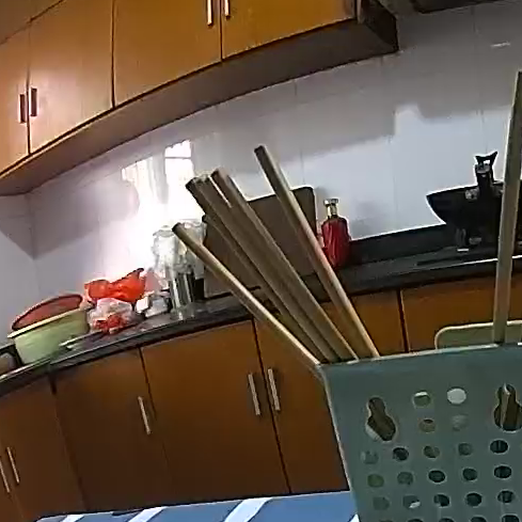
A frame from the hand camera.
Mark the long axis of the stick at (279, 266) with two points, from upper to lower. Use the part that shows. (215, 170) and (347, 363)
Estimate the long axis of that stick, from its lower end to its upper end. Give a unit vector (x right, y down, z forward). [-0.58, -0.80, -0.15]
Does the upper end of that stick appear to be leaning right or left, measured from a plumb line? Left.
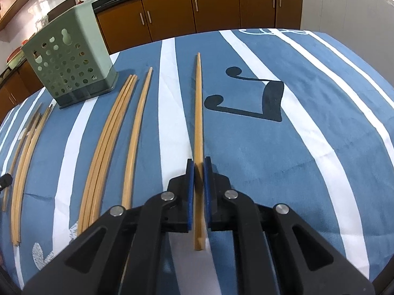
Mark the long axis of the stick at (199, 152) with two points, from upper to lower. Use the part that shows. (198, 52) and (199, 250)
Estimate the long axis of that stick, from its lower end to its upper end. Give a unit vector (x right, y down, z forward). [0.00, -0.84, 0.53]
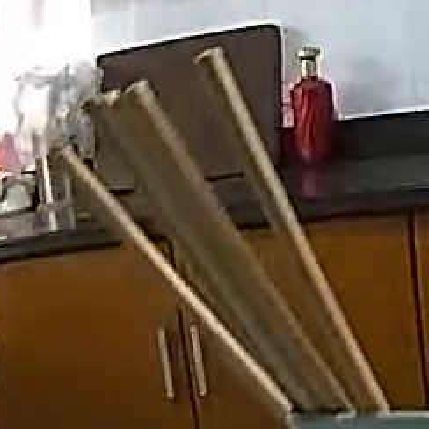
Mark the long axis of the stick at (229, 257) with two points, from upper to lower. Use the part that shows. (124, 90) and (341, 422)
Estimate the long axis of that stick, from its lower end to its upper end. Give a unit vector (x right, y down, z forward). [-0.54, -0.81, -0.22]
